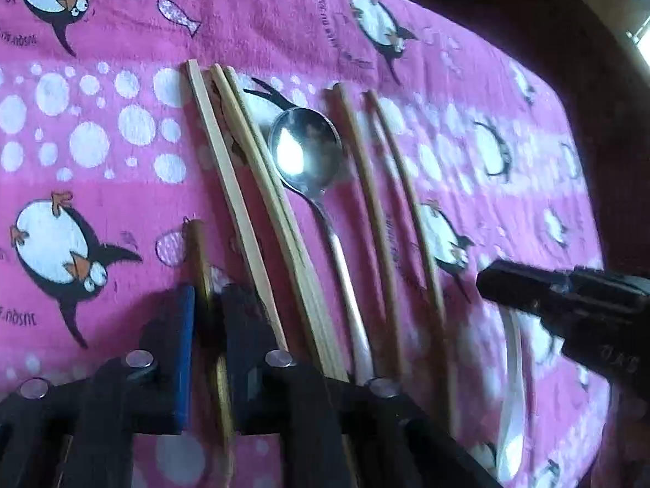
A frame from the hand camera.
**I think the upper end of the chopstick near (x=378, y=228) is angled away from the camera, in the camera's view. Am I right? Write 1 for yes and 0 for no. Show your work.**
Ends: upper (x=337, y=83); lower (x=397, y=378)
Axis, lower to upper (right, down, forward): x=-0.16, y=-0.96, z=0.23
Result: 1

